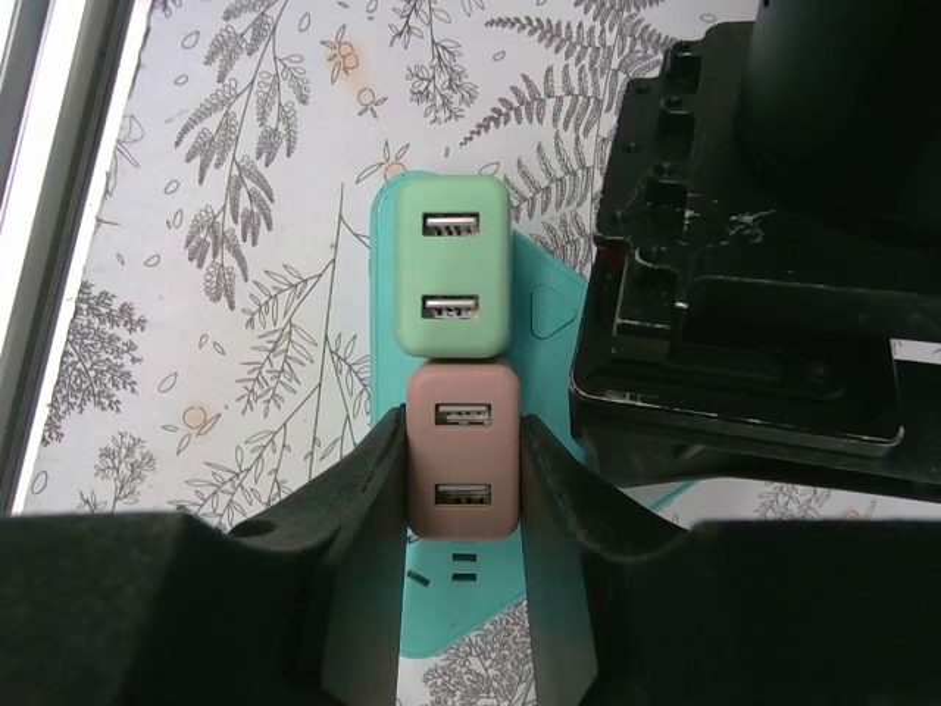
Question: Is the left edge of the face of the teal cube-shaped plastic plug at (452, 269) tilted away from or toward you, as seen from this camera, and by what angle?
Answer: away by 4 degrees

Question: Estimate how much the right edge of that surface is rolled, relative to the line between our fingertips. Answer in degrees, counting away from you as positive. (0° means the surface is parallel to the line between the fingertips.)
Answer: -2

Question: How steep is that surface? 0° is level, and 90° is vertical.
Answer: 12 degrees

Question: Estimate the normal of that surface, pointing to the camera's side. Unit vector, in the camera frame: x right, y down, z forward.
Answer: x=-0.04, y=0.05, z=-1.00

